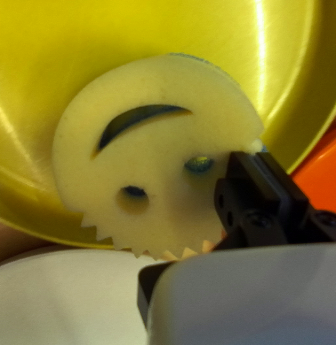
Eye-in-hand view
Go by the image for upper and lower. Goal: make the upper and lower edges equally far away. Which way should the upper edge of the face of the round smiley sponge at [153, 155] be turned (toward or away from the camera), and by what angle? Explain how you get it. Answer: Normal (right, down, forward): (0.07, 0.46, -0.89)
Result: Turn it away from the camera by 24 degrees.
